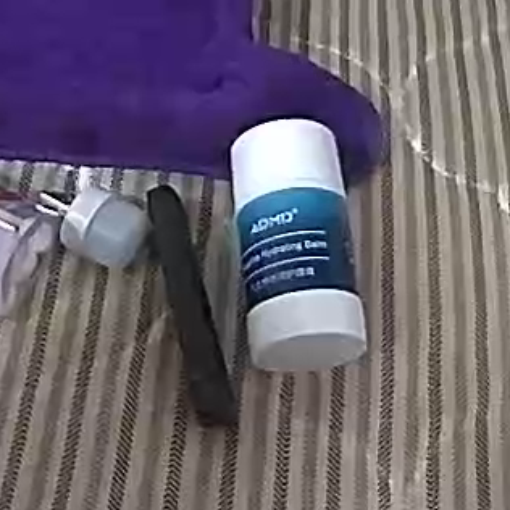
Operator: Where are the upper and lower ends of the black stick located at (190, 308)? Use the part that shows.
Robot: (159, 184) and (221, 432)
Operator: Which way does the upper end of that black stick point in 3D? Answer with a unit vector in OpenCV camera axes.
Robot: x=-0.26, y=-0.90, z=0.36
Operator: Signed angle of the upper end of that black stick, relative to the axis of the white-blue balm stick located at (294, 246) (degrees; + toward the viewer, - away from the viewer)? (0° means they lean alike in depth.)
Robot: 2
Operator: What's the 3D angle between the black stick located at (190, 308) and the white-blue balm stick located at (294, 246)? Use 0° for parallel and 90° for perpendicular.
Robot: 11 degrees
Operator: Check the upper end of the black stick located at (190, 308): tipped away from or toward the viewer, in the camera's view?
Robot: Away
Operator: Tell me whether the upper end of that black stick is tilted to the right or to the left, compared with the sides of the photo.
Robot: Left
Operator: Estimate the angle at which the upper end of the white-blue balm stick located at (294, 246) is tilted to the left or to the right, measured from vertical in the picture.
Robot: Left by 6 degrees
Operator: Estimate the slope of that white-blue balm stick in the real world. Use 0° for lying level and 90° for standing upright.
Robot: 4 degrees
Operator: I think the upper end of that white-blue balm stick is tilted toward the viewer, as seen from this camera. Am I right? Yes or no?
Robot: No
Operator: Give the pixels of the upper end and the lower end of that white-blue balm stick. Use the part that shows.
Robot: (281, 119) and (306, 374)
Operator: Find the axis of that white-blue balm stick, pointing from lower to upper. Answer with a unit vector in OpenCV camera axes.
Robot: x=-0.08, y=-0.91, z=0.40
